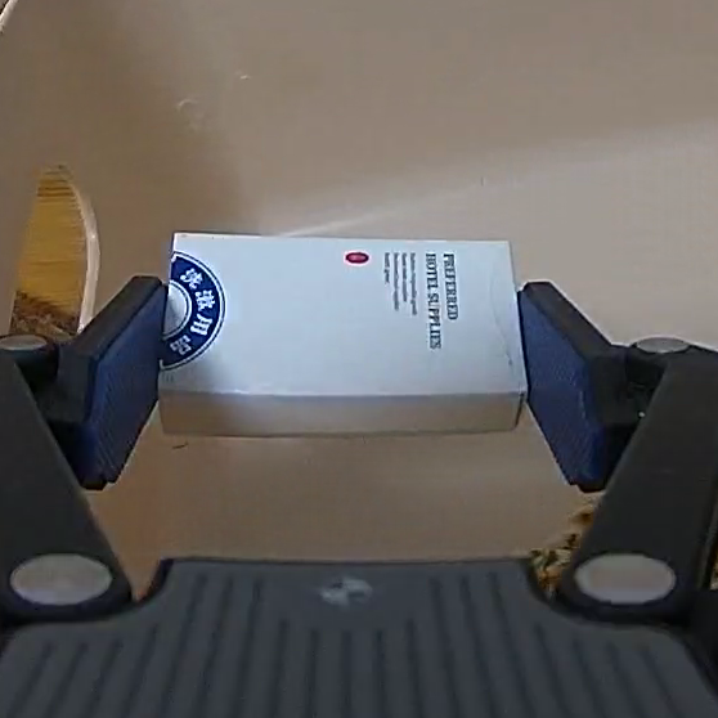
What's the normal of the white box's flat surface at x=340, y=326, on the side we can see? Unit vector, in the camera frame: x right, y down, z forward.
x=0.01, y=-0.40, z=-0.92
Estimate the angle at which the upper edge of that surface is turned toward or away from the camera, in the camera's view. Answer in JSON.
{"direction": "away", "degrees": 25}
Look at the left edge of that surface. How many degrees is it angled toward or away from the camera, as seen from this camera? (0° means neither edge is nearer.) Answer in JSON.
{"direction": "none", "degrees": 0}
